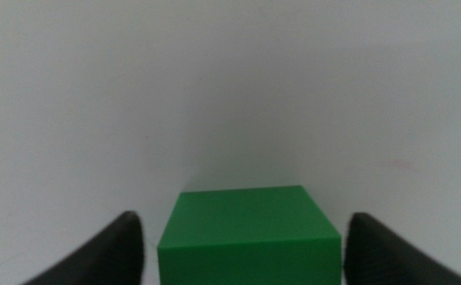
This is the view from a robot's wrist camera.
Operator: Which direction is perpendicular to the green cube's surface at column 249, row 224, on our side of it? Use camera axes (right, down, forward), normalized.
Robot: [-0.02, -0.99, -0.16]
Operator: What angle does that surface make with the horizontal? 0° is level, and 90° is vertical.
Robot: 89°
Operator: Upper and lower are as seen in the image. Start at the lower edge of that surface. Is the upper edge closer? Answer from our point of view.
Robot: No
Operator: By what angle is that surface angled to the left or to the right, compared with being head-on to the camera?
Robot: Left by 1°
